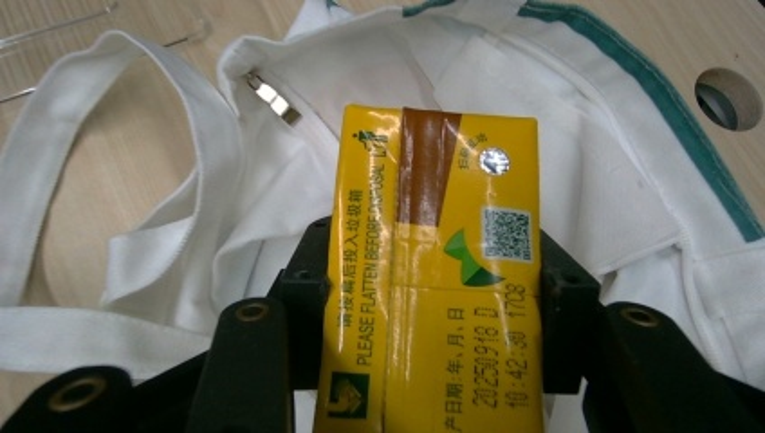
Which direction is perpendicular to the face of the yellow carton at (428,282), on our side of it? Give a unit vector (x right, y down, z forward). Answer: (-0.01, -0.25, -0.97)
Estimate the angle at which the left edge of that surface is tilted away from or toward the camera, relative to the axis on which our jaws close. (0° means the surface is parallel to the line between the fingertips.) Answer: away from the camera by 1 degree
